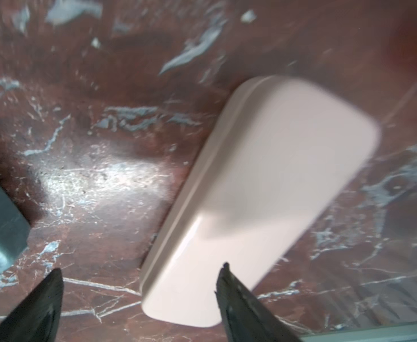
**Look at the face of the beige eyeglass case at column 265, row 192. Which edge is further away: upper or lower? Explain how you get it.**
Normal (right, down, forward): (0.36, 0.42, -0.83)
Result: the lower edge

